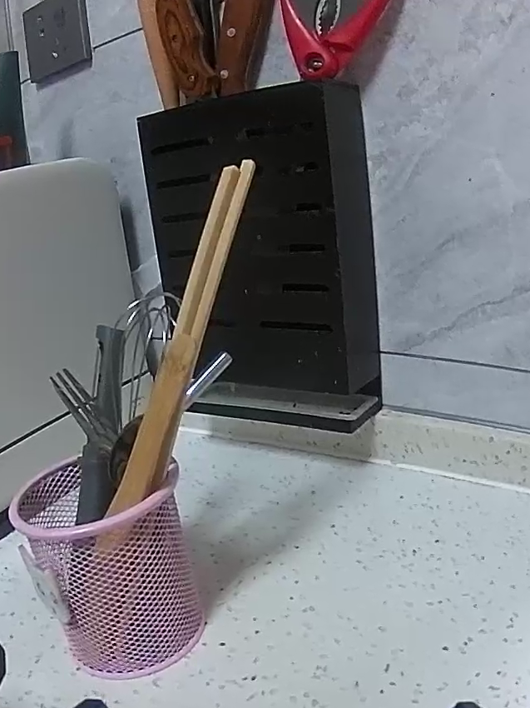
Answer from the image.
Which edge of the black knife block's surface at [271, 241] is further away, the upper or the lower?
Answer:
lower
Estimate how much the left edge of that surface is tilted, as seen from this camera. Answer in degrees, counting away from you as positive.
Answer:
32
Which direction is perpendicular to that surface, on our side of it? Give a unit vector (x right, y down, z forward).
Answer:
[-0.54, 0.29, -0.79]
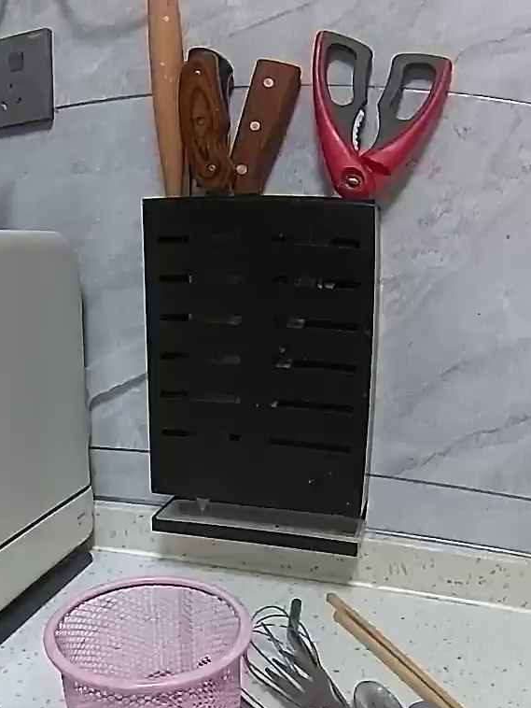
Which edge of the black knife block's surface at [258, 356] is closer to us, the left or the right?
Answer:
right
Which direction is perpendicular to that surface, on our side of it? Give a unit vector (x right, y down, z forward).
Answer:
[-0.22, 0.11, -0.97]
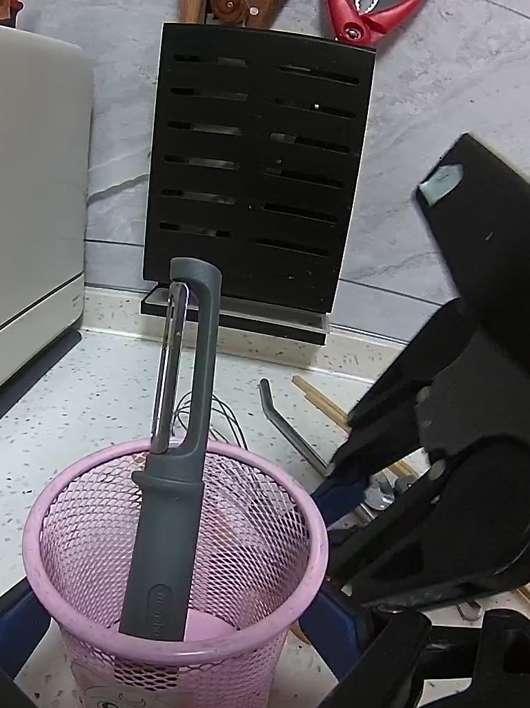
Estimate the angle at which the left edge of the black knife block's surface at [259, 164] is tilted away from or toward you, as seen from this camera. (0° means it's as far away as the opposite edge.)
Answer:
away by 5°
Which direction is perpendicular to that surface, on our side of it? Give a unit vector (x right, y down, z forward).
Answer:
[-0.09, 0.38, -0.92]
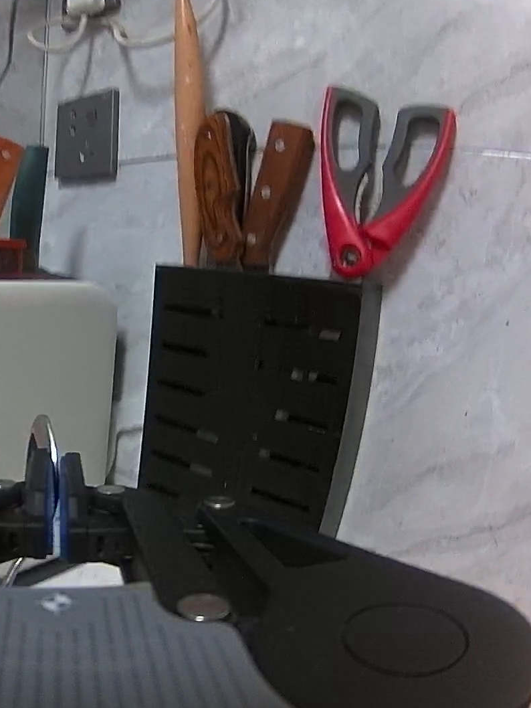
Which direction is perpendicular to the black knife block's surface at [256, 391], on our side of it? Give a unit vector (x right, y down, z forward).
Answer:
[-0.44, 0.09, -0.89]
